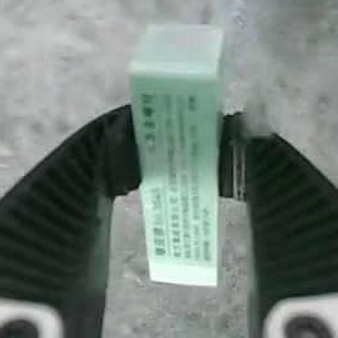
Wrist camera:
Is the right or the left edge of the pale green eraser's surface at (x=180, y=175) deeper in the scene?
The left edge.

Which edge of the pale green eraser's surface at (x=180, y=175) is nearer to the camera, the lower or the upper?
The upper edge.

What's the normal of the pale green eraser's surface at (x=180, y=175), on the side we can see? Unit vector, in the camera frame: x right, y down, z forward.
[-0.13, 0.68, -0.72]

